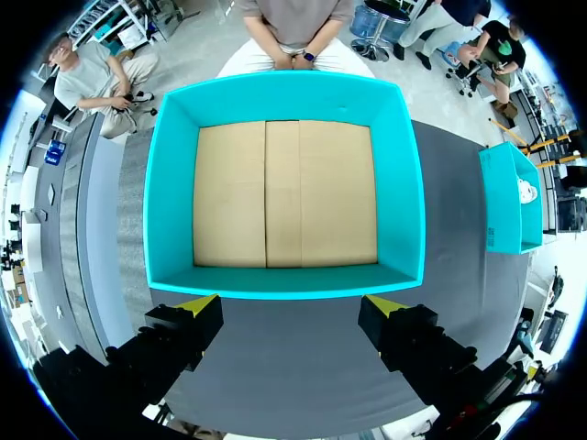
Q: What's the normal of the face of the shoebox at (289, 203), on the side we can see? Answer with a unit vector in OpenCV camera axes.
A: x=0.02, y=-0.03, z=-1.00
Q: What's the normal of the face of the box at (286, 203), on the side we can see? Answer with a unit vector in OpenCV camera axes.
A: x=0.02, y=-0.03, z=-1.00
